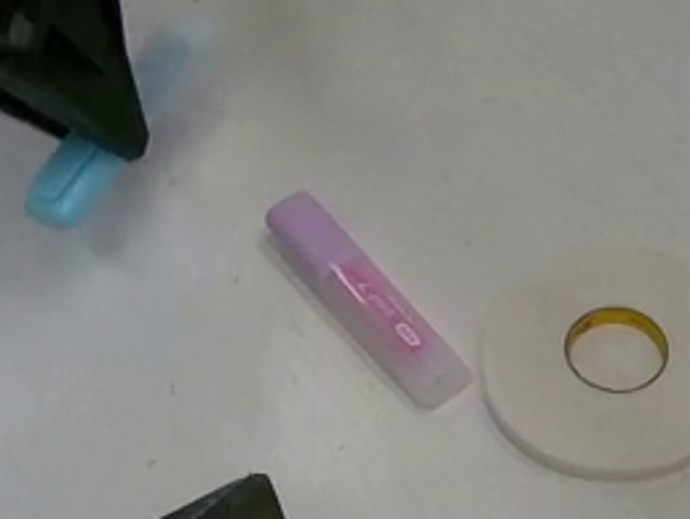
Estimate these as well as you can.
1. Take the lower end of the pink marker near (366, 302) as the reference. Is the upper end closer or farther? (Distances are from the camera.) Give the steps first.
Ends: upper (278, 201); lower (451, 399)
Axis, lower to upper (right, down, forward): [-0.55, -0.64, 0.54]
Result: Farther.
